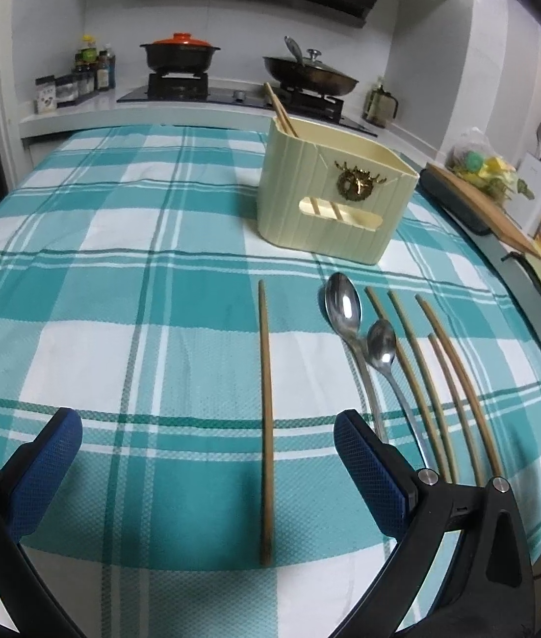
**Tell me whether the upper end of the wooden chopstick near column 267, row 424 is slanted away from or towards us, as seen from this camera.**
away

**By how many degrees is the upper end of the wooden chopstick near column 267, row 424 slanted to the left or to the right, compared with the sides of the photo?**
left by 1 degree

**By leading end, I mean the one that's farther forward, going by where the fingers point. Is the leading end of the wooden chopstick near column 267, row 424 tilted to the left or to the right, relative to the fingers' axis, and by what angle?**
right by 6 degrees

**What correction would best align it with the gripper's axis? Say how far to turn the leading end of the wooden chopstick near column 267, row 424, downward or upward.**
turn it down by 34 degrees

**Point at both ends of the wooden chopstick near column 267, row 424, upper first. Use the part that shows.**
column 260, row 280 and column 265, row 566

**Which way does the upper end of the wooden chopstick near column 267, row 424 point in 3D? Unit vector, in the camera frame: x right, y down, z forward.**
[-0.06, -0.75, 0.66]

